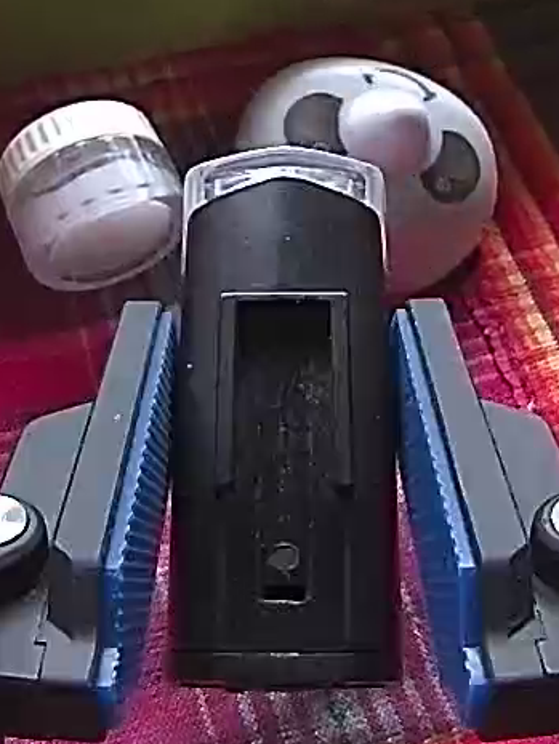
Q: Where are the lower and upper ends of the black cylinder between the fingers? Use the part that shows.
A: (293,690) and (273,143)
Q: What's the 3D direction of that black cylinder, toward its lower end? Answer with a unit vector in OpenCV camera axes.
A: (0.03, 0.95, -0.32)
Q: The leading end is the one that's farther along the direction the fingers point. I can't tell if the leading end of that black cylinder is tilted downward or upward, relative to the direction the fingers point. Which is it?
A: Up
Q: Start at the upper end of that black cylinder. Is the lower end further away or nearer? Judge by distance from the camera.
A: Nearer
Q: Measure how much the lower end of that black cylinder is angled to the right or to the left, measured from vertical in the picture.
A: 2° right
